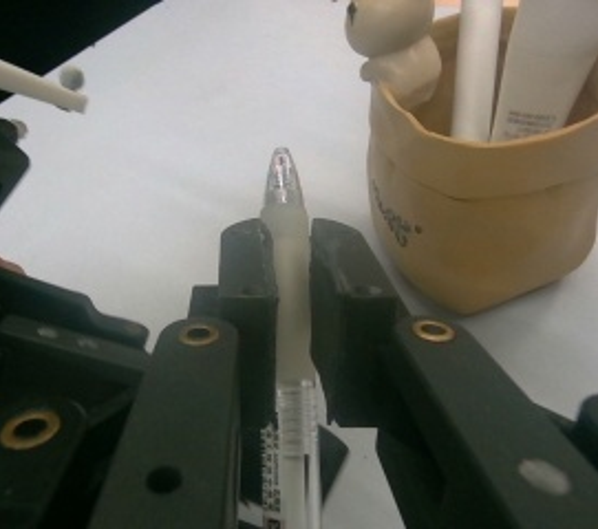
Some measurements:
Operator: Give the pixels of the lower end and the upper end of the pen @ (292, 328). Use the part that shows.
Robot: (302, 528) and (283, 148)
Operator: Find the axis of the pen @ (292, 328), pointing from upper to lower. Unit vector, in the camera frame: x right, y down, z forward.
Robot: x=0.05, y=0.92, z=-0.39
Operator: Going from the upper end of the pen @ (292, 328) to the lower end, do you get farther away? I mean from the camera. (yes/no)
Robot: No
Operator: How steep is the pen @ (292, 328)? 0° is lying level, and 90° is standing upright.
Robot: 18 degrees
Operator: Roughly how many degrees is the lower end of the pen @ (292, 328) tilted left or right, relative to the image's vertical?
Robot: 3 degrees right
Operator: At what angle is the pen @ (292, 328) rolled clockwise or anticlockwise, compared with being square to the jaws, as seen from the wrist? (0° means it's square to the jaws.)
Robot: 1 degree anticlockwise
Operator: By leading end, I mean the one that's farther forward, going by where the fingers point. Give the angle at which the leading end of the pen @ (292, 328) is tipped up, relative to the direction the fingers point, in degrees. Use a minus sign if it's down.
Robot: 49
